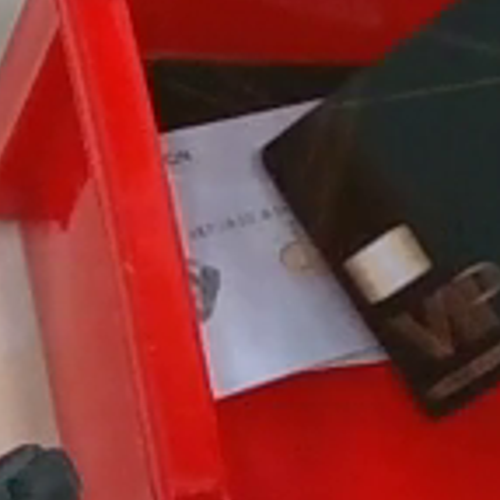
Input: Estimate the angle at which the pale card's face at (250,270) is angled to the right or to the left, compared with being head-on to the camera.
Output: Right by 25 degrees.
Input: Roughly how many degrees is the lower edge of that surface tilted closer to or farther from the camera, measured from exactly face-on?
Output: Closer by 28 degrees.
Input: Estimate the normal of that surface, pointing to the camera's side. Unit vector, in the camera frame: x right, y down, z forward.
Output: (0.37, -0.45, -0.81)
